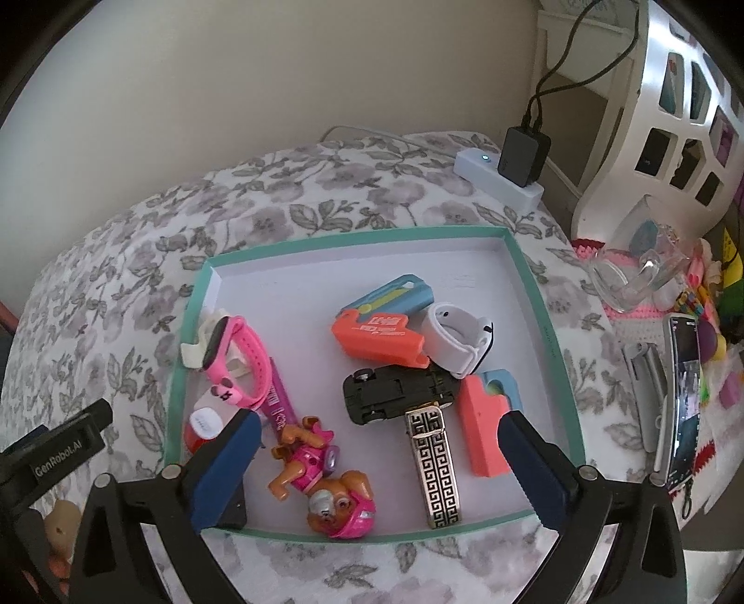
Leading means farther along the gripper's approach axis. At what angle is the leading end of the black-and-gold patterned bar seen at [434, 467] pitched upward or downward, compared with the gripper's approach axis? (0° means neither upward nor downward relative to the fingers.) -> up by 65 degrees
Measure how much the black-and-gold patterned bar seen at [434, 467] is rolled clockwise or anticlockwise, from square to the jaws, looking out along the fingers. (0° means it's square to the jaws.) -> anticlockwise by 15 degrees
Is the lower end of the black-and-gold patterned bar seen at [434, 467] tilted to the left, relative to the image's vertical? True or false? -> false
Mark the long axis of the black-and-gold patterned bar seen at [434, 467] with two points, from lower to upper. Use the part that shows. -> [447, 526] and [421, 407]
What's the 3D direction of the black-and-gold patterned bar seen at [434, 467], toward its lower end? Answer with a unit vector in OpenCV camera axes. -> x=0.23, y=0.94, z=-0.26
